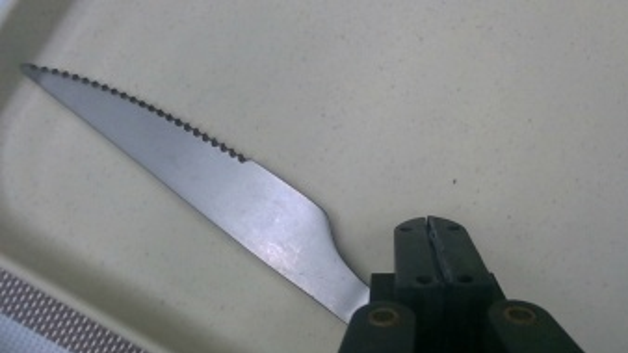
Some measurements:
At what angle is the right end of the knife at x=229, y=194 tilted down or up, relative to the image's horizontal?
Down by 37°.
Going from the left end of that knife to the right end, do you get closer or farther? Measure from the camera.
Closer.
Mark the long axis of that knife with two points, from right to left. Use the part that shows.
x=369, y=298 and x=39, y=51
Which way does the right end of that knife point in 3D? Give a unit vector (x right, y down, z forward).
[0.77, 0.57, -0.29]
